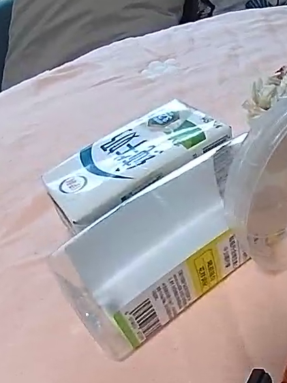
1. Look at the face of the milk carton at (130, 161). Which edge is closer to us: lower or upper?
Lower.
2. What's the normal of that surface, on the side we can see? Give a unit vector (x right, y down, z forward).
(-0.28, -0.76, -0.59)
